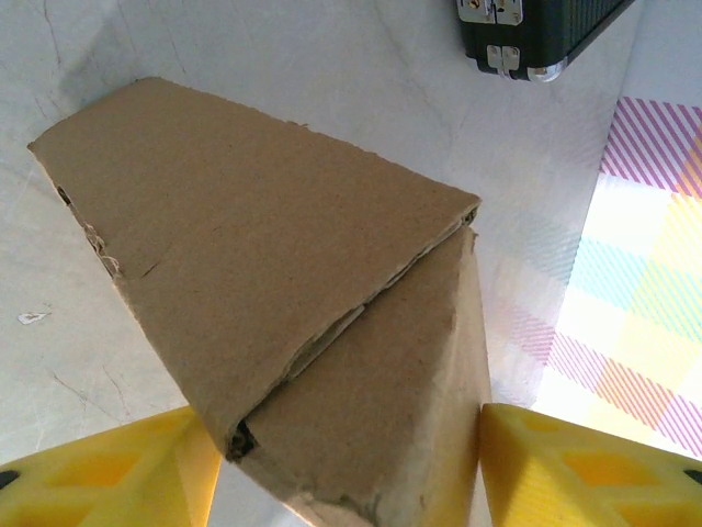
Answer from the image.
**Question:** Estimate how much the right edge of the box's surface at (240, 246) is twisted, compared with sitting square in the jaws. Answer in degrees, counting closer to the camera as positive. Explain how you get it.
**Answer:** Normal (right, down, forward): x=-0.19, y=-0.65, z=-0.74
Line between the fingertips: x=1.00, y=-0.01, z=0.01
Result: 11

